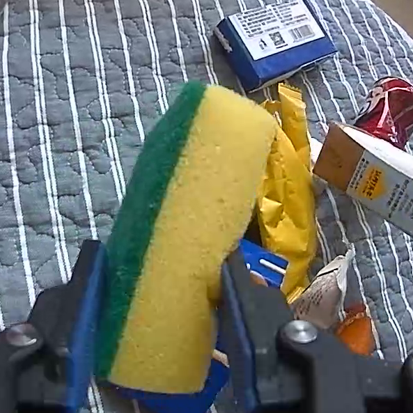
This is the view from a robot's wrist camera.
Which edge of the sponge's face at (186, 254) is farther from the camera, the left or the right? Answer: Right.
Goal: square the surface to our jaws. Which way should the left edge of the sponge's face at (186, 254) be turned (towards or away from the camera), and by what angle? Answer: Turn it 16° away from the camera.
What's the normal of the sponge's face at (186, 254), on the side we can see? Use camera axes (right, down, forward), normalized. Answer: (0.40, -0.02, -0.92)
